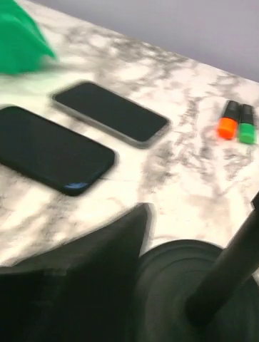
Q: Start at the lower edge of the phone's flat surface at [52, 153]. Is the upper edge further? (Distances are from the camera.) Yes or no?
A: Yes.
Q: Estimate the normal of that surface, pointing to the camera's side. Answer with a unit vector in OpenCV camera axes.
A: (0.05, -0.70, -0.71)
